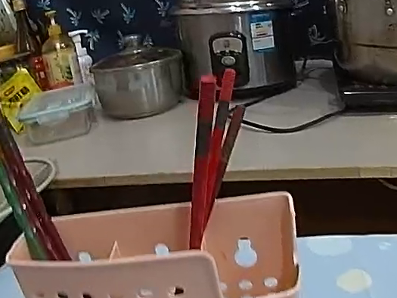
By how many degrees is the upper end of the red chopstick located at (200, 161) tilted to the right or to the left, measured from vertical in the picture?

5 deg right

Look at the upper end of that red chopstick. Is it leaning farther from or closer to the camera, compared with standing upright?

closer

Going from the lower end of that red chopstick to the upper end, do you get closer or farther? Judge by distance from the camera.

closer

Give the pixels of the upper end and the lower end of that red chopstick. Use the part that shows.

(209, 75) and (192, 248)

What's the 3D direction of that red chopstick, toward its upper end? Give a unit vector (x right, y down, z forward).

(0.08, -0.86, -0.50)

